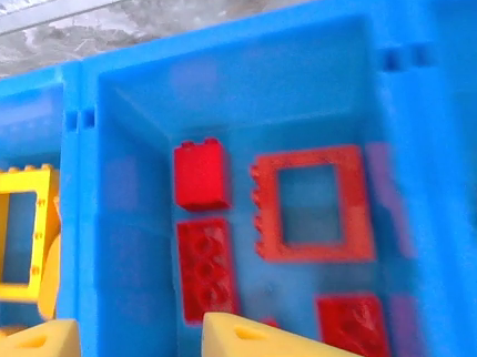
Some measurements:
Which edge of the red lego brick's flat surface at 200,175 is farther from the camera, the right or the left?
the left edge

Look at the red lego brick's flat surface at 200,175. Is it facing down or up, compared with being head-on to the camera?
up

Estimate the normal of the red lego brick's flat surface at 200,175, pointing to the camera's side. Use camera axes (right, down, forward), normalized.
(-0.16, -0.25, -0.95)

